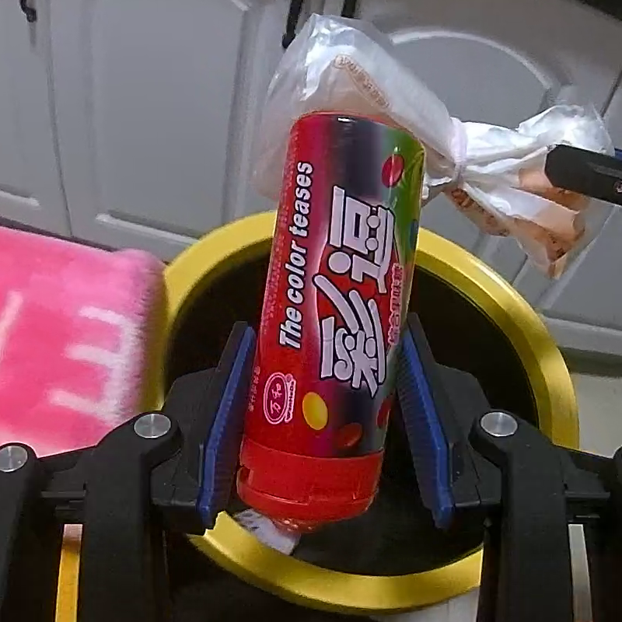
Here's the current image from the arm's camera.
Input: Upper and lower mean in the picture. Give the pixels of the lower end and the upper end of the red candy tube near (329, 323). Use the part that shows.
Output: (304, 531) and (352, 112)
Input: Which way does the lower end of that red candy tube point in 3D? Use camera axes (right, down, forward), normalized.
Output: (-0.11, 0.99, 0.07)
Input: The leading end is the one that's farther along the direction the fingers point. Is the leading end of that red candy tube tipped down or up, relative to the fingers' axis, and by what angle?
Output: 68° up
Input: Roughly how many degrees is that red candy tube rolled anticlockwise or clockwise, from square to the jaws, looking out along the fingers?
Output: 6° clockwise
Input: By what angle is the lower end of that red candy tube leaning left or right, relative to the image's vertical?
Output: 6° left
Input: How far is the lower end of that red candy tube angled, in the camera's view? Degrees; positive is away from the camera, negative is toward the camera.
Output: 7
